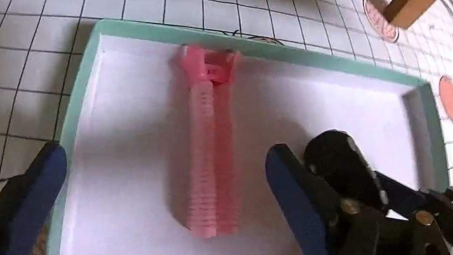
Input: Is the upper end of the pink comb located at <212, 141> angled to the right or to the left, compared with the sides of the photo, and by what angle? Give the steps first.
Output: Ends: upper <208, 44>; lower <212, 237>
Result: Left by 1 deg
